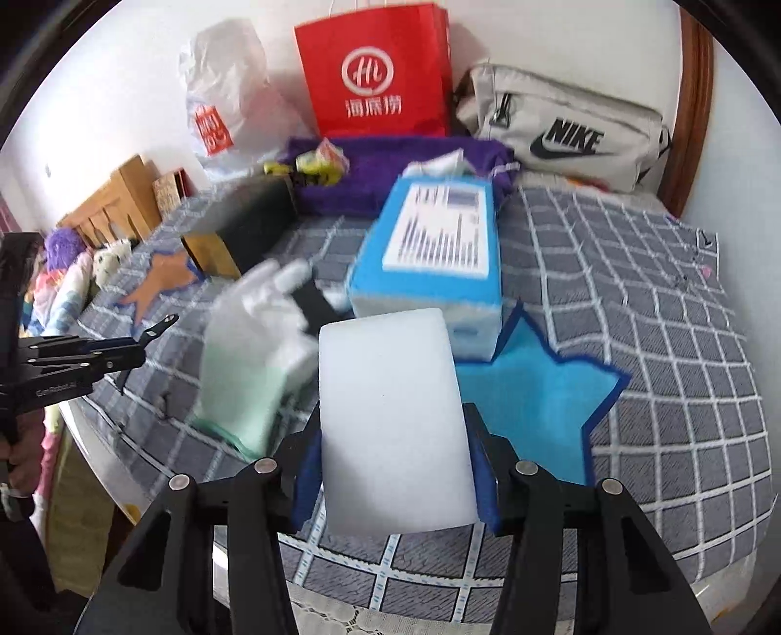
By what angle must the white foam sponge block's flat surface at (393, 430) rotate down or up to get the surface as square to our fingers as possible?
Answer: Turn it down by 43°.
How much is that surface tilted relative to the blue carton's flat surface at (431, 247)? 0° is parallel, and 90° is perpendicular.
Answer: 7°.
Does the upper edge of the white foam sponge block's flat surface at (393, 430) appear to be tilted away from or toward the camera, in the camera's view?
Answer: Away from the camera.
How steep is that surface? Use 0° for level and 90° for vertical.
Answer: 9°.
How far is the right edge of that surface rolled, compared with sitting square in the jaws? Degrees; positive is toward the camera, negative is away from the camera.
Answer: 5
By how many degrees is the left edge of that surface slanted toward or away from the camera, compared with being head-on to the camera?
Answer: Away from the camera by 5°.
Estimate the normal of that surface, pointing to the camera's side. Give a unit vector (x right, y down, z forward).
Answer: x=-0.09, y=-0.52, z=-0.85
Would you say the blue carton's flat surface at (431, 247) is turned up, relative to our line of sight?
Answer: Yep.
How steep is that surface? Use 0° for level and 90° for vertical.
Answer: 3°.
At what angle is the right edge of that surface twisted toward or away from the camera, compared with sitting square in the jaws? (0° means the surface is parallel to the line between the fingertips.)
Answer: Toward the camera by 6°.
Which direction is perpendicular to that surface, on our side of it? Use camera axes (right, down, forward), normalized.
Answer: x=-0.12, y=-0.62, z=-0.78
